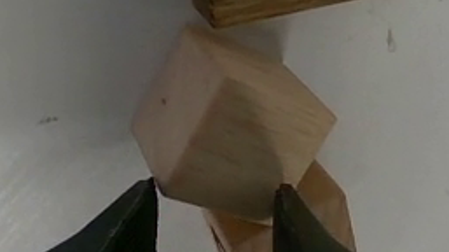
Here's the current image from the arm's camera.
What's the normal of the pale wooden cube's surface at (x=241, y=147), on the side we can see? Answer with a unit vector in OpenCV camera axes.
(0.26, 0.41, -0.88)

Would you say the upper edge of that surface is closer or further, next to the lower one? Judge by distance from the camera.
closer

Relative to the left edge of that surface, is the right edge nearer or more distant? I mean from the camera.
more distant

